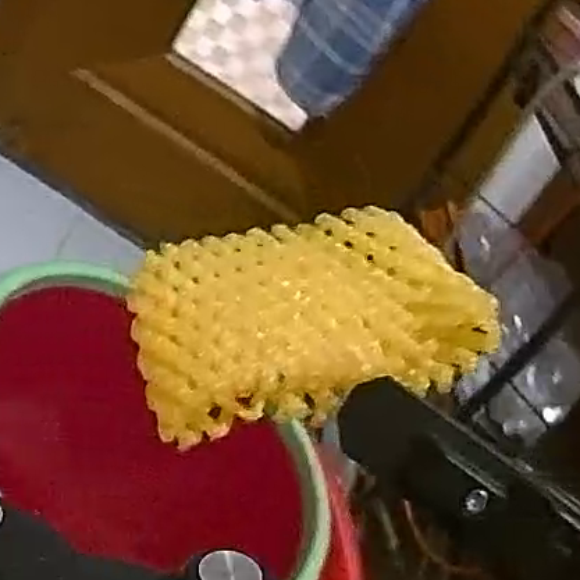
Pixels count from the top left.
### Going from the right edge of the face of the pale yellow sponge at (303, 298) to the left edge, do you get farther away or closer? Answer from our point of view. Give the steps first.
Normal (right, down, forward): [0.10, -0.74, -0.67]
Result: closer

